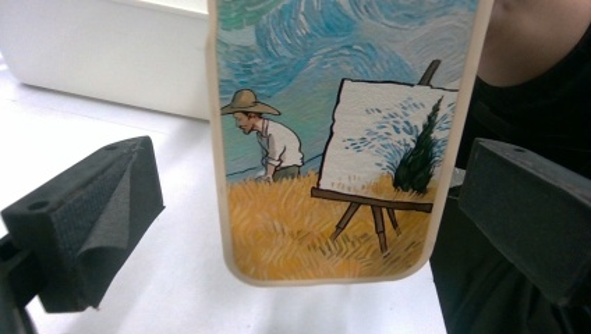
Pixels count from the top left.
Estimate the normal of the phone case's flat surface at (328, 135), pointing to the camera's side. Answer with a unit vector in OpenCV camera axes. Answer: x=0.02, y=0.35, z=-0.94
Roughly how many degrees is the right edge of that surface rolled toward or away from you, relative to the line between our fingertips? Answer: away from me by 1 degree
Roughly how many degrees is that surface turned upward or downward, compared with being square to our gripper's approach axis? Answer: downward by 3 degrees
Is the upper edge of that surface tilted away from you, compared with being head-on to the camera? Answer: nope
